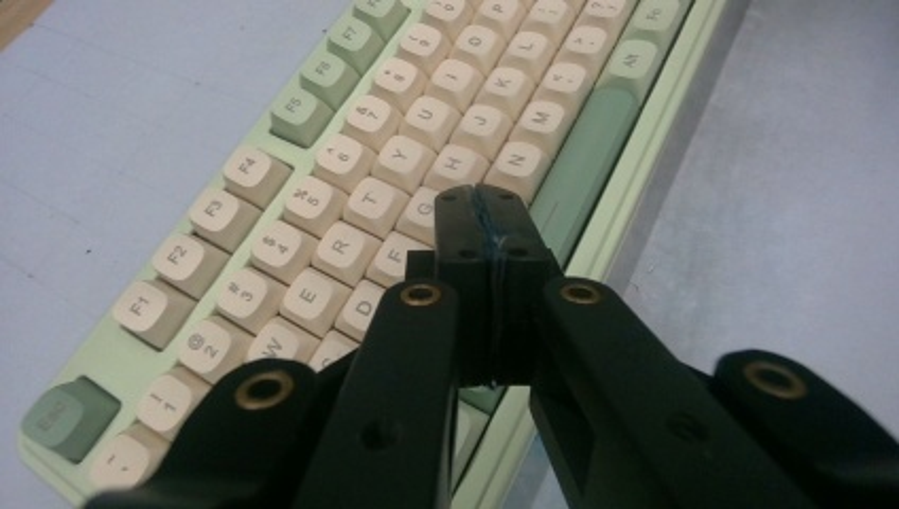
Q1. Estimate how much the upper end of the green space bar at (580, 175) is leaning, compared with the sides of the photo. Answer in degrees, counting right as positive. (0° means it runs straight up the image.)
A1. 25

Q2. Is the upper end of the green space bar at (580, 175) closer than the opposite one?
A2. nope

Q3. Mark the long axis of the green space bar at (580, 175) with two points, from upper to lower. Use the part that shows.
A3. (621, 88) and (543, 255)

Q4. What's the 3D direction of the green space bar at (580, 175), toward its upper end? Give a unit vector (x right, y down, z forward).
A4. (0.46, -0.84, 0.29)

